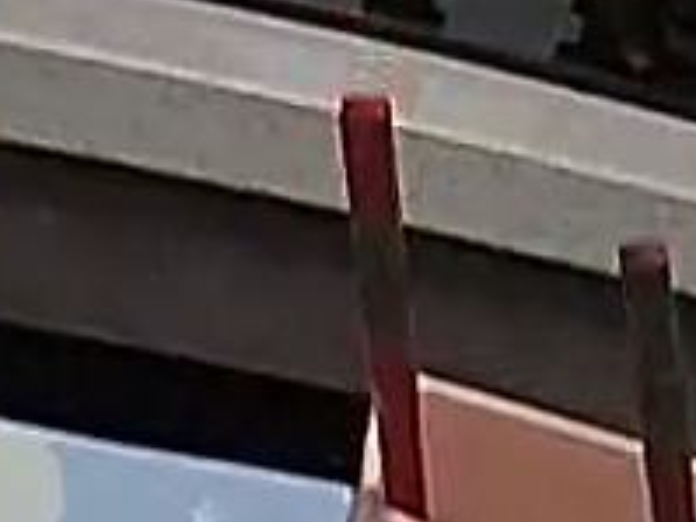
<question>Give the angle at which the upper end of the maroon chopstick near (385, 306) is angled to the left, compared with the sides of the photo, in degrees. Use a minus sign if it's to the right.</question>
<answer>6</answer>
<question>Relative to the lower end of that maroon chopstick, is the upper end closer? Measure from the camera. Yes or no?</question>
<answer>yes</answer>
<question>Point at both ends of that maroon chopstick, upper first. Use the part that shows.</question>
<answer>(361, 91) and (409, 520)</answer>
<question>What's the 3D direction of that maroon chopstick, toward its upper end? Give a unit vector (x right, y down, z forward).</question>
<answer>(-0.10, -0.81, -0.58)</answer>
